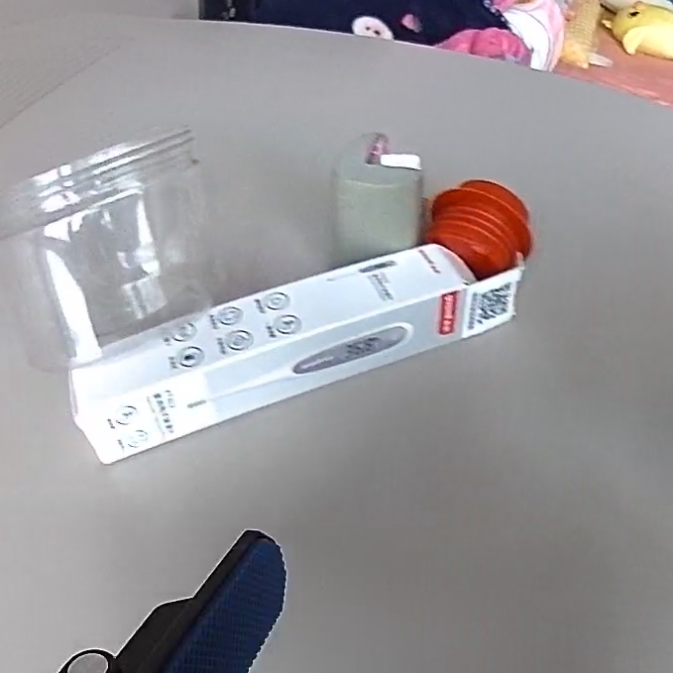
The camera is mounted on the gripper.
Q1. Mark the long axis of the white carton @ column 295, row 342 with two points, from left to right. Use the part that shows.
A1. column 77, row 426 and column 521, row 268

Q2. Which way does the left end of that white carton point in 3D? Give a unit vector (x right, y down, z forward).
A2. [-0.92, 0.31, -0.24]

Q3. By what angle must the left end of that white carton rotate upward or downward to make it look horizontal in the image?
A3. Turn it up by 20°

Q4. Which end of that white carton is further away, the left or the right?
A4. Right

